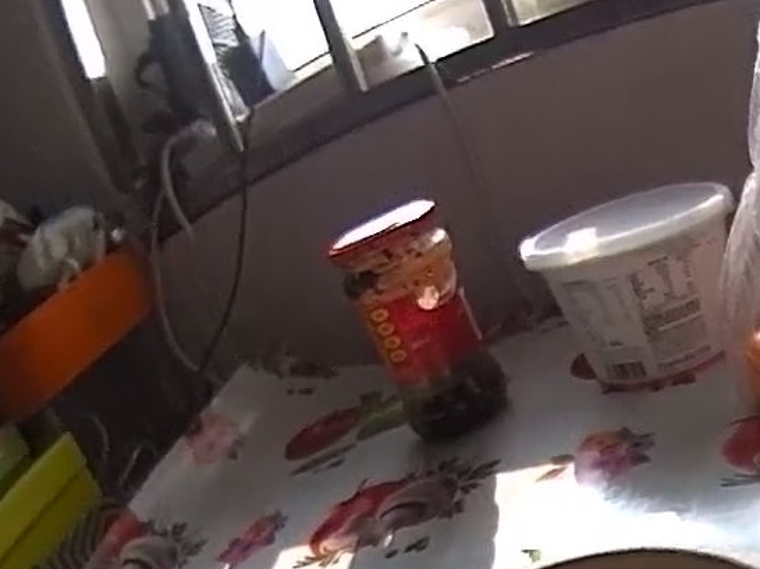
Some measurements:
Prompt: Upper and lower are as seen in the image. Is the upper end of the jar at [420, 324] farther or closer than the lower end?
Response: Closer

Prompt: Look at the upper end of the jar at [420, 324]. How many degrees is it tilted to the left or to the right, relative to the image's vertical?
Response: Left by 24°

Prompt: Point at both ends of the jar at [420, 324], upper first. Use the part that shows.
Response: [375, 216] and [469, 431]

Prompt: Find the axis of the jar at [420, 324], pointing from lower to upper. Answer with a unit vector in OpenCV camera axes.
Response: x=-0.43, y=-0.89, z=-0.19

